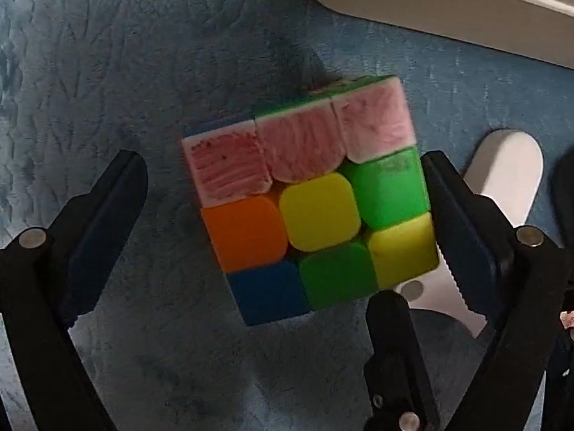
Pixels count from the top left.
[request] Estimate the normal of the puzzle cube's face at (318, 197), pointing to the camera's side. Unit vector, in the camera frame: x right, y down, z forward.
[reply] [0.07, 0.32, -0.95]
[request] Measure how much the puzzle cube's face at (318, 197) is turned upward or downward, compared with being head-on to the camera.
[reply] down by 16 degrees
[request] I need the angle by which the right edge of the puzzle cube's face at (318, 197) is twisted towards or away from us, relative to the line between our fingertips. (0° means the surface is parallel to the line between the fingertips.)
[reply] away by 2 degrees
